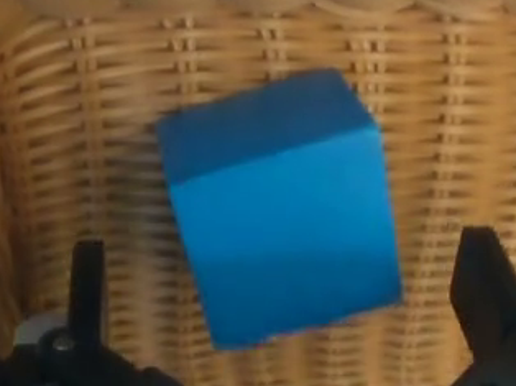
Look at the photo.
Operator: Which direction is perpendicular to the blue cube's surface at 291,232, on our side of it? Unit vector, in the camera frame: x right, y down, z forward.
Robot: [0.16, 0.42, -0.89]
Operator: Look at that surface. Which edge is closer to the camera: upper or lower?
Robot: upper
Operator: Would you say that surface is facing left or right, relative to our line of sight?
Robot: right
